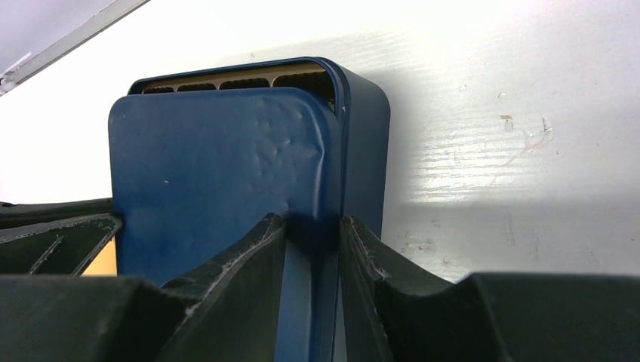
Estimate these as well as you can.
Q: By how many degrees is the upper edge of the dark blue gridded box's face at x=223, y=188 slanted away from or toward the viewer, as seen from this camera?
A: Toward by 6 degrees.
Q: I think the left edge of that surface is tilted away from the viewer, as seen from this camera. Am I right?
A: Yep.
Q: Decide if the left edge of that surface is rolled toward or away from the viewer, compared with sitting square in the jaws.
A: Away.
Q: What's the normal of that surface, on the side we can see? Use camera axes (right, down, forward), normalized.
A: x=-0.54, y=0.05, z=-0.84
